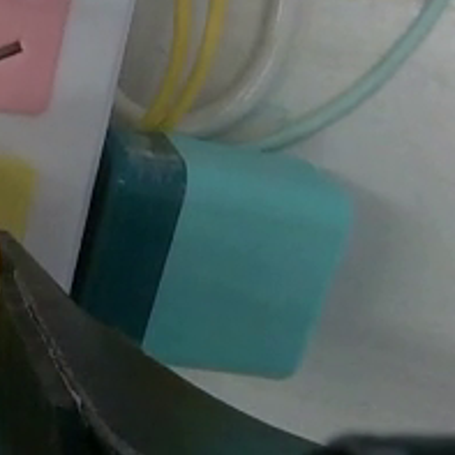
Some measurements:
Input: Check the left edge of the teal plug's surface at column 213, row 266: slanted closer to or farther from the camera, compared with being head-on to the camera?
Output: closer to the camera
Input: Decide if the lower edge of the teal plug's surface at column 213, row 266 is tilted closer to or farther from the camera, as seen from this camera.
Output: farther from the camera
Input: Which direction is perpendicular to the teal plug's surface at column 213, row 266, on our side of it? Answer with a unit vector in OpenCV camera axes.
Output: x=0.31, y=0.32, z=-0.90
